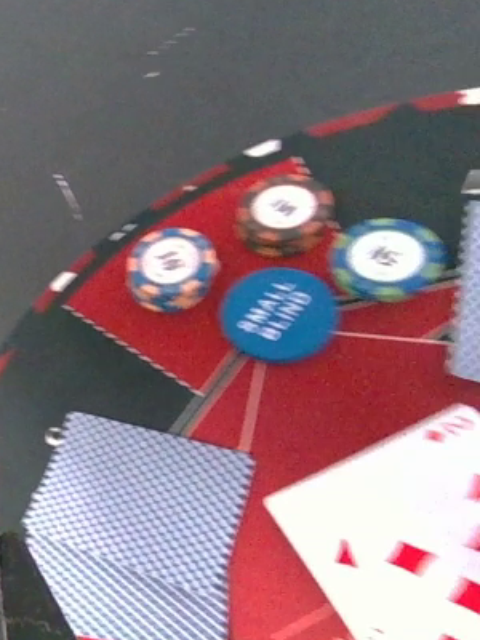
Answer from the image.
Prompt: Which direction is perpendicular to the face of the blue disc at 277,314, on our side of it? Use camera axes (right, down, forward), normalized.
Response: (-0.06, -0.48, -0.88)

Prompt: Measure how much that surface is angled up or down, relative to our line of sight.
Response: Up by 29 degrees

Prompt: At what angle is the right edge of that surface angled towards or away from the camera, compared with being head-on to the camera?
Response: Towards by 1 degree

